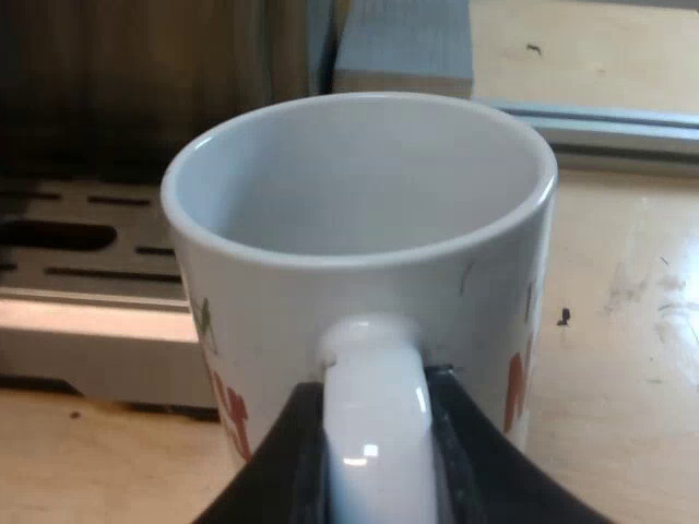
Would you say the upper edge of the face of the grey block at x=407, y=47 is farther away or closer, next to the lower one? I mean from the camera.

farther away

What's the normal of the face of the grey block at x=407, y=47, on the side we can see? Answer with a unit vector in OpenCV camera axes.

[0.03, -0.72, -0.70]

